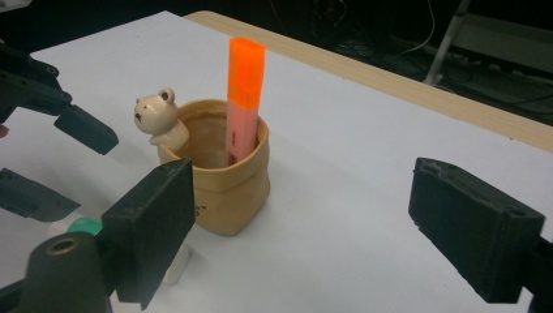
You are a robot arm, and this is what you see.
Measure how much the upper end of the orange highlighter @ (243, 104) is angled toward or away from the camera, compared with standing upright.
9 degrees away from the camera
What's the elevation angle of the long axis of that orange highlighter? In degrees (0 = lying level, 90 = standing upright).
78 degrees
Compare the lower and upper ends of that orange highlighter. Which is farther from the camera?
the lower end
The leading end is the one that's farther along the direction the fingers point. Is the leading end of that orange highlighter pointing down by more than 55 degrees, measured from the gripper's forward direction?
yes
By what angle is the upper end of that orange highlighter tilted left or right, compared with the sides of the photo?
4 degrees right
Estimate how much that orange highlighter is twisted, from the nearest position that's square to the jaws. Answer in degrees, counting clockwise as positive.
8
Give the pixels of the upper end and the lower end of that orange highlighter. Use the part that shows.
(248, 38) and (238, 165)
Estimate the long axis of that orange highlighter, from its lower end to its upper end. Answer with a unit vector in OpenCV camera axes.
(0.13, -0.80, -0.58)
